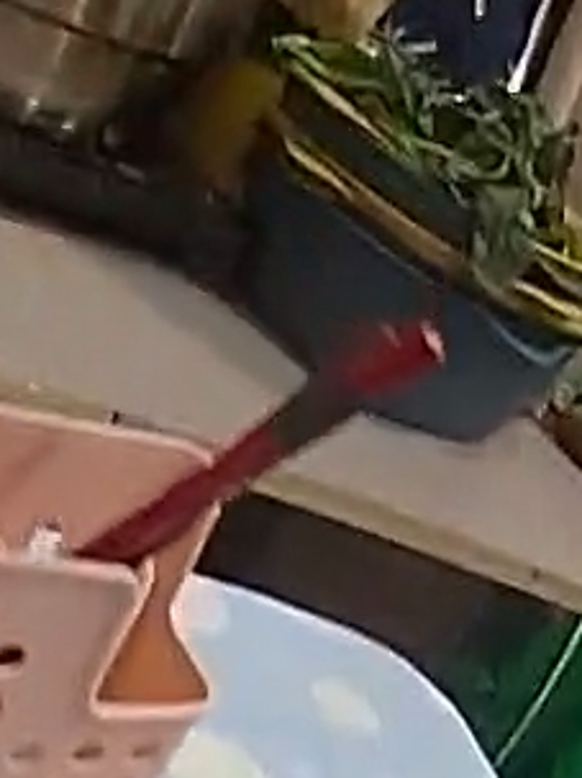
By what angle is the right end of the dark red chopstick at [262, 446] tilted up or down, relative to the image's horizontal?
Up by 36 deg
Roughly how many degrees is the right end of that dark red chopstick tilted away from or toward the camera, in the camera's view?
Toward the camera by 25 deg
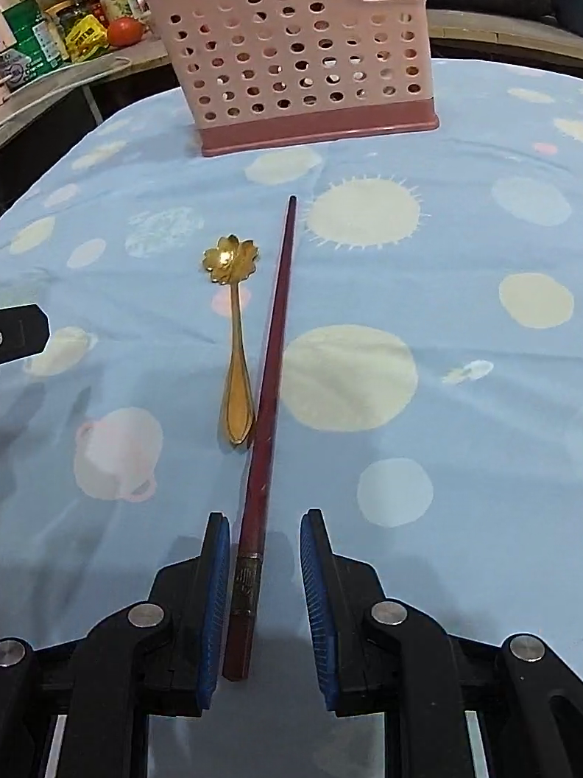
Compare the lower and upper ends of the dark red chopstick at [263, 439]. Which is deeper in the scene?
The upper end
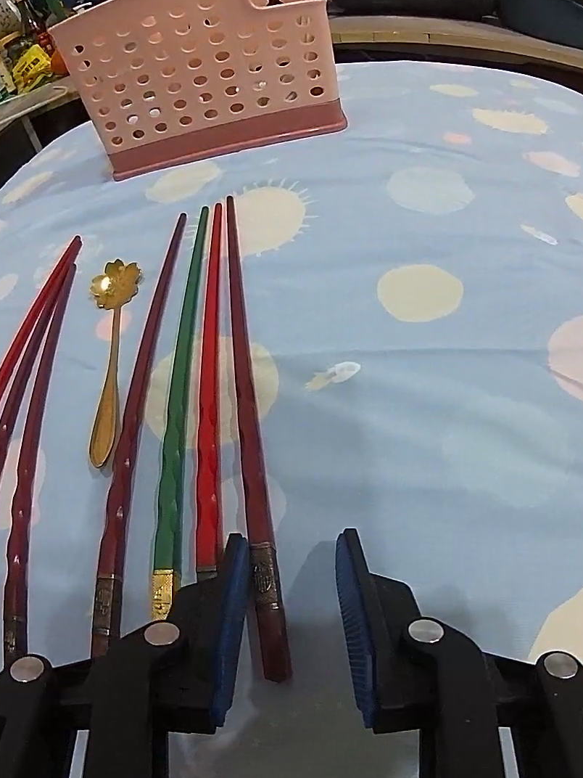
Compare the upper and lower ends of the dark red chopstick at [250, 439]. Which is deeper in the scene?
The upper end
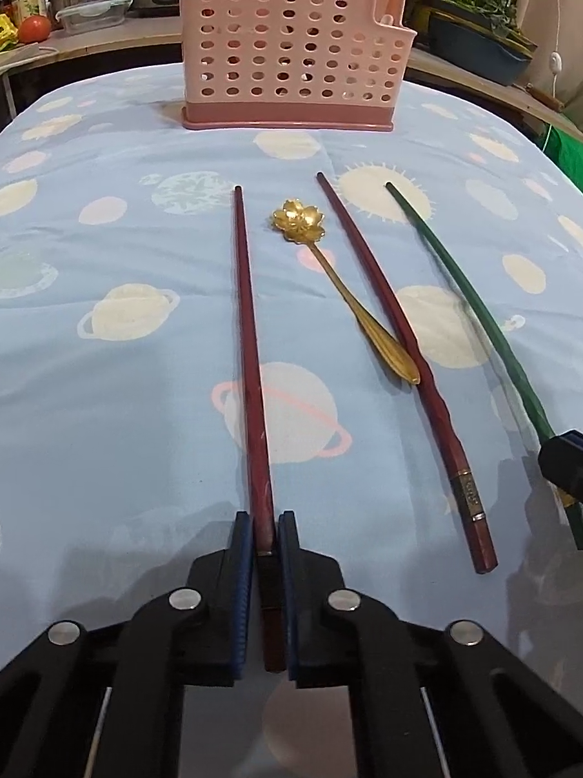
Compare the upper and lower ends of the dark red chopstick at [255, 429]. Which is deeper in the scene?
The upper end
